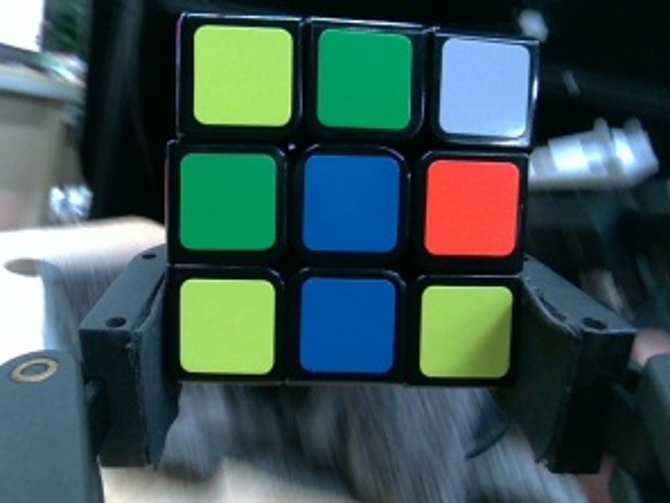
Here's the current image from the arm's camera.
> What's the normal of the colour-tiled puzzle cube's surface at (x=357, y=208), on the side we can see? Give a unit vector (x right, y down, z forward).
(0.13, 0.06, -0.99)
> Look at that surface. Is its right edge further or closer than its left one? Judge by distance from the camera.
further
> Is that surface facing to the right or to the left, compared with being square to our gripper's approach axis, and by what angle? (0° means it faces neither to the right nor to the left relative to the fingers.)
right by 1 degree
